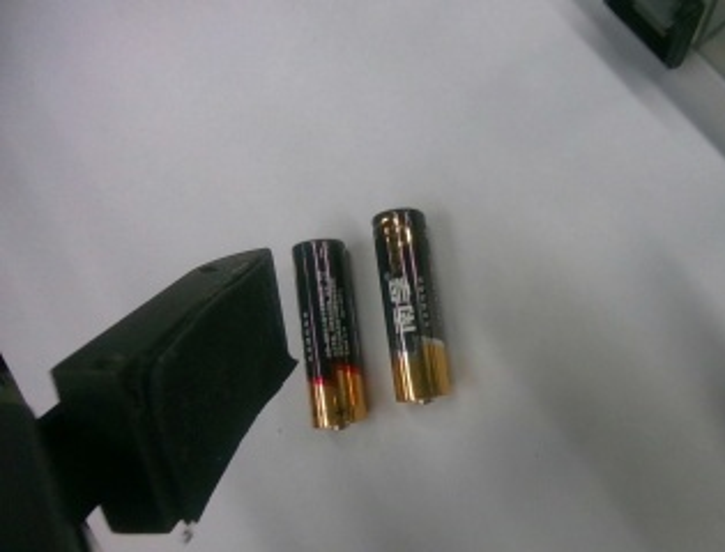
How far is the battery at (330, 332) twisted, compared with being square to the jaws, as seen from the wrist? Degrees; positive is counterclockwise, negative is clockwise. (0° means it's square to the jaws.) 11
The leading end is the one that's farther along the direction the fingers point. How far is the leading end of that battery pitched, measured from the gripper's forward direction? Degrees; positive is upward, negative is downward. 66
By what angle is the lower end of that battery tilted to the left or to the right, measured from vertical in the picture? Right by 8 deg.
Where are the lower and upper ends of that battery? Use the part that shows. (343, 428) and (317, 239)
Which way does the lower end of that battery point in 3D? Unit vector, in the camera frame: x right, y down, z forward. x=0.14, y=0.98, z=-0.14
